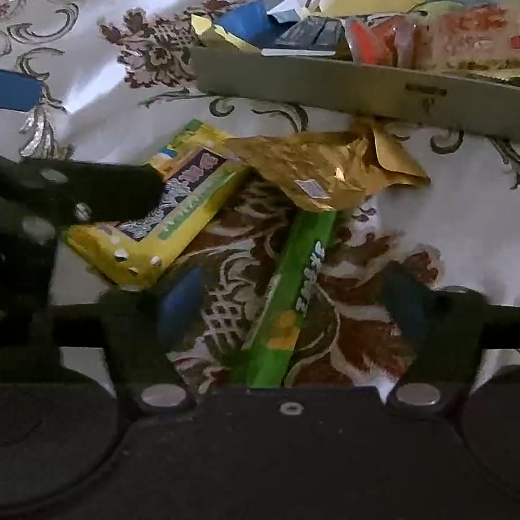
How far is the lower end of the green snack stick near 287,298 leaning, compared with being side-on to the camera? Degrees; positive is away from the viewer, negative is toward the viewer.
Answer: -34
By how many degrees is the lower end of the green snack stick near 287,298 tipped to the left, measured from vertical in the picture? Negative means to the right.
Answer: 19
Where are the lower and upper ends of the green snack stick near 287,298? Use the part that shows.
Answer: 254,390 and 319,205
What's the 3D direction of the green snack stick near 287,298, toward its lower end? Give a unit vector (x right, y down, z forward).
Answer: [-0.32, 0.75, -0.58]
